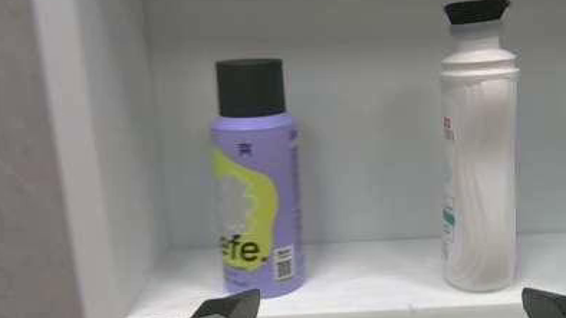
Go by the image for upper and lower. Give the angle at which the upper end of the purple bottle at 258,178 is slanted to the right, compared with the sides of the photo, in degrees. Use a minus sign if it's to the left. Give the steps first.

Ends: upper 249,59; lower 267,296
Result: -4

